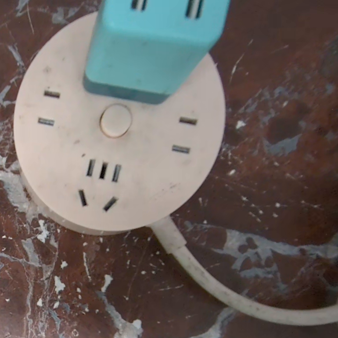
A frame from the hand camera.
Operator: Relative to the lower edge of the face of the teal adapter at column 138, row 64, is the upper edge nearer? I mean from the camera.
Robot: yes
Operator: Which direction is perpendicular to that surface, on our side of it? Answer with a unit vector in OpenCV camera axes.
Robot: (-0.16, 0.94, -0.31)
